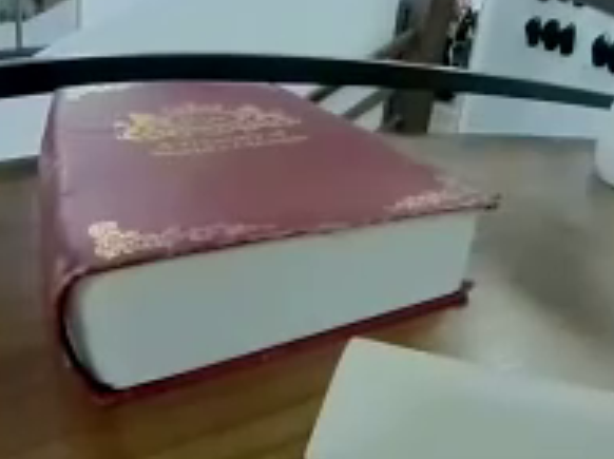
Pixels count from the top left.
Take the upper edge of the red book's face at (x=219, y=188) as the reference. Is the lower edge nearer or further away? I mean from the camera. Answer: nearer
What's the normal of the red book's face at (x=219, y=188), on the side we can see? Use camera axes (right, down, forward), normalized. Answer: (0.05, -0.90, -0.43)
